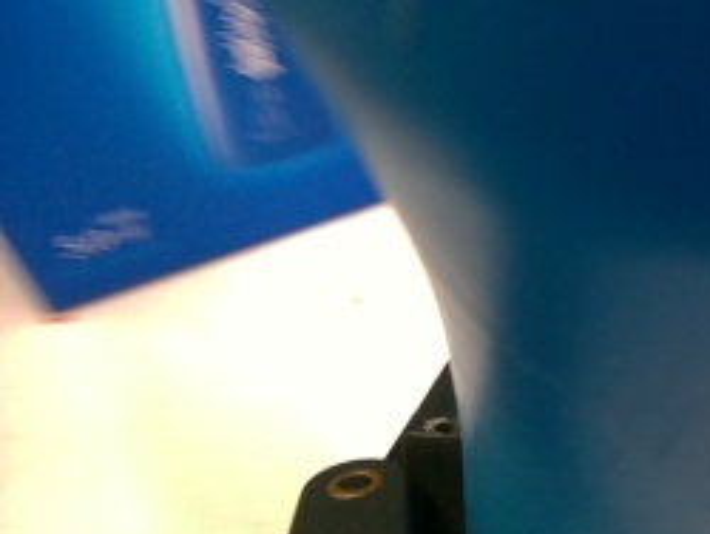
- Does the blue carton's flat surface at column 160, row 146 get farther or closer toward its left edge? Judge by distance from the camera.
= closer
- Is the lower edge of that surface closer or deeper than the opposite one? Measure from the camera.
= deeper
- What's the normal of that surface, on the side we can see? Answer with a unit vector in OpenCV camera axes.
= (0.44, 0.42, -0.79)
